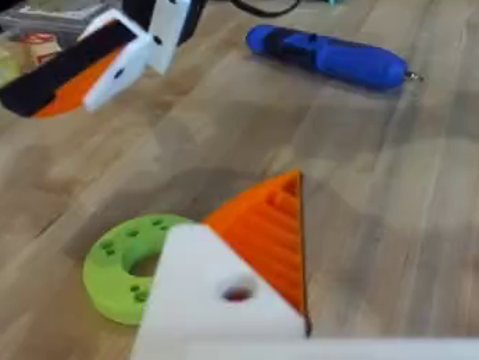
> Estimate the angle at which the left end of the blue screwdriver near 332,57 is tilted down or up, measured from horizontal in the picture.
14° up.
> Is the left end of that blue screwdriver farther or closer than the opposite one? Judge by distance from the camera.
Farther.
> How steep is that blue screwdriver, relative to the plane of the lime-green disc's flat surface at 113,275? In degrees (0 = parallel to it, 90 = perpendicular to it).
0°.
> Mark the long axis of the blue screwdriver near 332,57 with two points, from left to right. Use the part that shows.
246,35 and 418,79
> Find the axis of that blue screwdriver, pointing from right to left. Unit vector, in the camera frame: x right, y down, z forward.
x=-0.80, y=-0.32, z=0.50
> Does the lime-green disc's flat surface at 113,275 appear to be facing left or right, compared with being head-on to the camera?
Left.
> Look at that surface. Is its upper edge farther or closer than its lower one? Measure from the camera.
Farther.
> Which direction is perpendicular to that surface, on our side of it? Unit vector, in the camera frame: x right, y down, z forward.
x=-0.08, y=-0.77, z=-0.64
